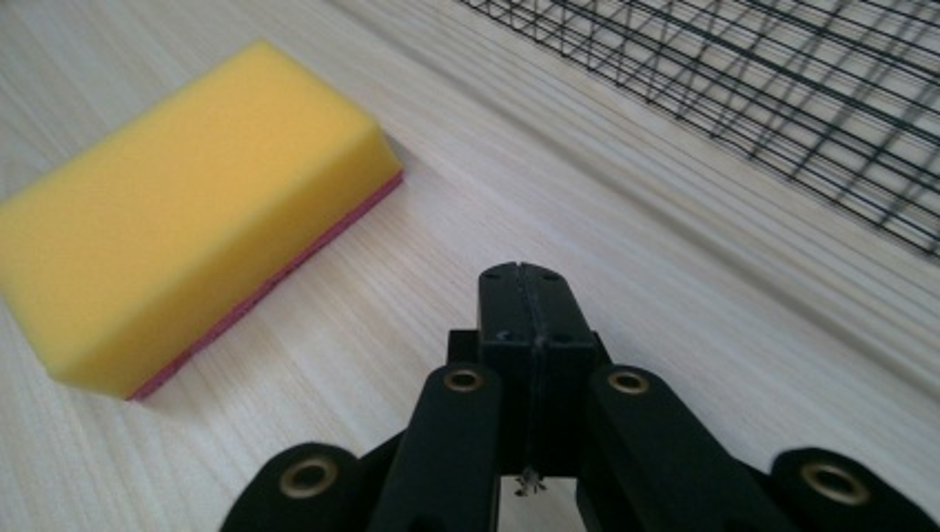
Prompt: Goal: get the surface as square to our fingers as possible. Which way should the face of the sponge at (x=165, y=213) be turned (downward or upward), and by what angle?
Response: Turn it downward by 45°

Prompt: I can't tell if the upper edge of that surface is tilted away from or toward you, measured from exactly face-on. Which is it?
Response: Away from me

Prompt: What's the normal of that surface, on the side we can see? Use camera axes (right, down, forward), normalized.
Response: (-0.11, -0.45, -0.89)

